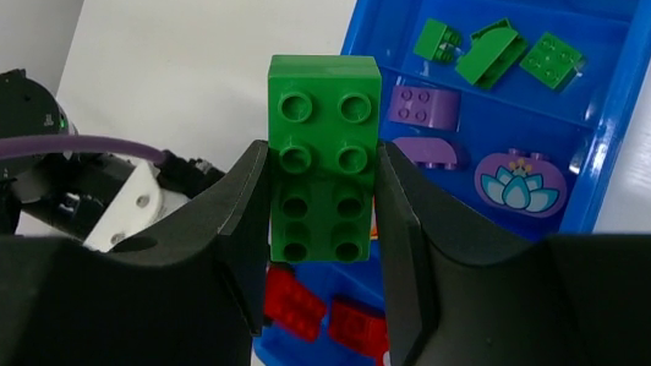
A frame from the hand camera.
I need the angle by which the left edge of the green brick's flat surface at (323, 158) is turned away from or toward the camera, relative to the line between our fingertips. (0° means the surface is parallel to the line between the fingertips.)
Toward the camera by 1 deg
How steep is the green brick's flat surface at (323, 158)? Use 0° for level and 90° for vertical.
46 deg
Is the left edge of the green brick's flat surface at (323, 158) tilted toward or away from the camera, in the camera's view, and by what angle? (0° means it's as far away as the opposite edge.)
Toward the camera by 1 deg
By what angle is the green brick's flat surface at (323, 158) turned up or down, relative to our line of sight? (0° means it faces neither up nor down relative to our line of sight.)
Down by 26 deg
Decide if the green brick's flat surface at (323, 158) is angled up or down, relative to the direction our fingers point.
Up
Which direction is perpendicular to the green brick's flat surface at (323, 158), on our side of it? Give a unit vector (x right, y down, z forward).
x=0.02, y=0.48, z=-0.88
